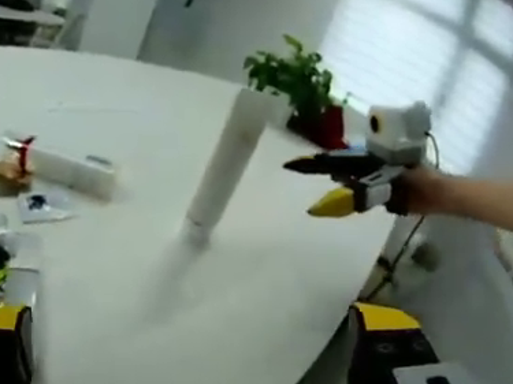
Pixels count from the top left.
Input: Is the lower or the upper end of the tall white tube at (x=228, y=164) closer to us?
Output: upper
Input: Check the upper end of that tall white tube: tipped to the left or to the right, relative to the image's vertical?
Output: right
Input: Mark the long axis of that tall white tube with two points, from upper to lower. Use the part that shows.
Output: (x=263, y=88) and (x=190, y=239)
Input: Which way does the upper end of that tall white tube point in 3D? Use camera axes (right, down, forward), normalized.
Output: (0.45, -0.82, -0.36)
